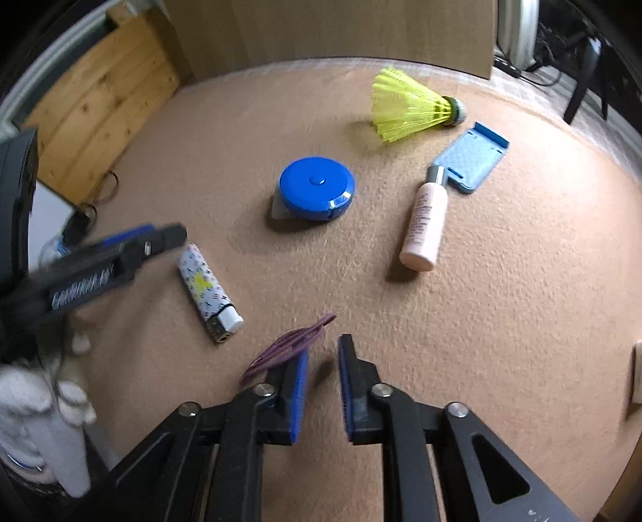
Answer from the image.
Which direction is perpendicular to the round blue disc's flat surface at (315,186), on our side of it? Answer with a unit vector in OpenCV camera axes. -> x=-0.14, y=-0.35, z=-0.93
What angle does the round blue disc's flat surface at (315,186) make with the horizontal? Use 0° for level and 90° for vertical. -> 6°
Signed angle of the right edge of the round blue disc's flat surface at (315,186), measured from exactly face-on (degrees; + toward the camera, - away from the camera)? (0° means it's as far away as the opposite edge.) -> 11
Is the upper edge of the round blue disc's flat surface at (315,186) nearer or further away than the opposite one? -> further away
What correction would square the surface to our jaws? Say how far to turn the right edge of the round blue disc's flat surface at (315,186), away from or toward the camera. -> turn it 8° away from the camera
